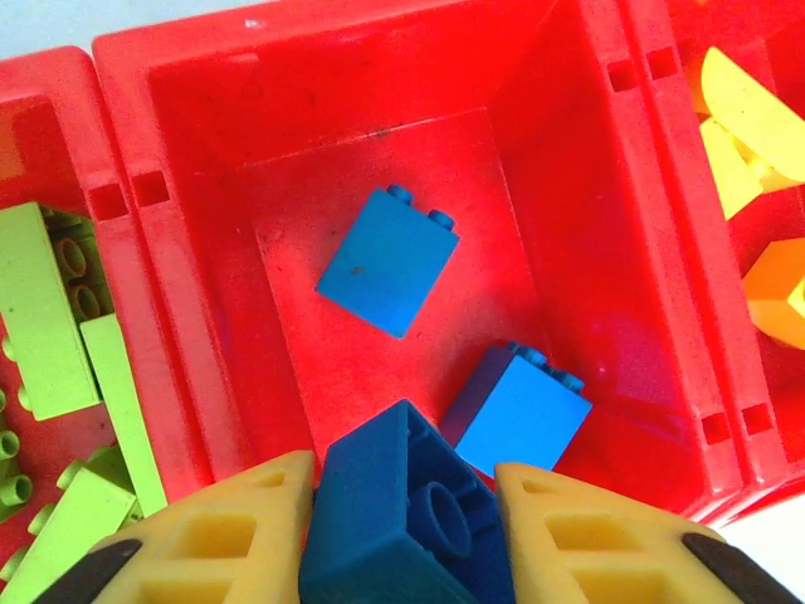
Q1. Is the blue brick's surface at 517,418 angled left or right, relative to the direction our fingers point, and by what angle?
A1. right by 6 degrees

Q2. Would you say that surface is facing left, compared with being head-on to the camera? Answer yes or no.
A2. no

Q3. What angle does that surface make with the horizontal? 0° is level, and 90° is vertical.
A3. 2 degrees

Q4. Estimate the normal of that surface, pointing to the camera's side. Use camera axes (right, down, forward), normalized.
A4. (0.08, 0.03, -1.00)

